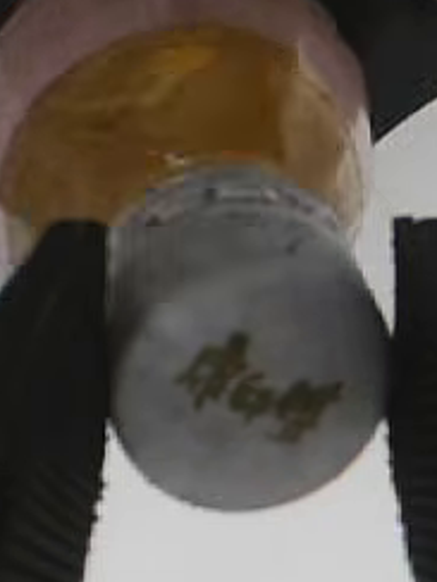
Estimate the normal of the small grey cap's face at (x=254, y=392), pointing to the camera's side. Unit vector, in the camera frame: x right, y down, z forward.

x=0.05, y=0.40, z=-0.91

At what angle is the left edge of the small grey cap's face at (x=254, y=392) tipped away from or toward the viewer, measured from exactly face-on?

5° toward the viewer

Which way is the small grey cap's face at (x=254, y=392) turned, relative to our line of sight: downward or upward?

Downward

